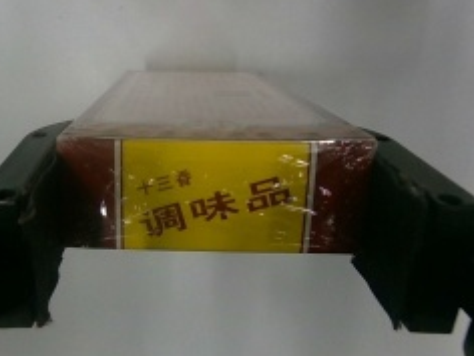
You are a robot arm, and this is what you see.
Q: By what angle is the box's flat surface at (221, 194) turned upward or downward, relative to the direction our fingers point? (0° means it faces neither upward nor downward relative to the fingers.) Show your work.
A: Normal (right, down, forward): x=0.13, y=0.40, z=-0.91
Fingers: x=-0.17, y=-0.39, z=0.91
Result: 1 degree downward
